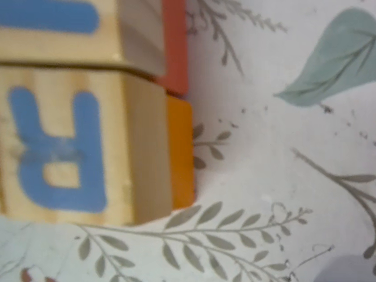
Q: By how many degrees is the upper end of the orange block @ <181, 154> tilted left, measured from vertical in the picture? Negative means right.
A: 2
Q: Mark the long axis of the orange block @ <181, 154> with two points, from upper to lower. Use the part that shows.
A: <180, 97> and <183, 209>
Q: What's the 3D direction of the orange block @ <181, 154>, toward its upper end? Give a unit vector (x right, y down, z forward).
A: (0.03, -1.00, 0.01)
